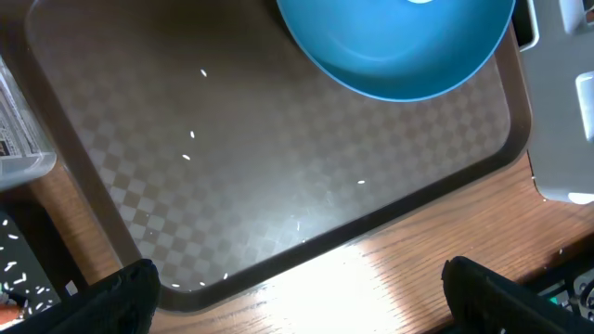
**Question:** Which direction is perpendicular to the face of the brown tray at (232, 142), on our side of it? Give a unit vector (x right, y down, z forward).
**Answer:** (0.16, 0.12, -0.98)

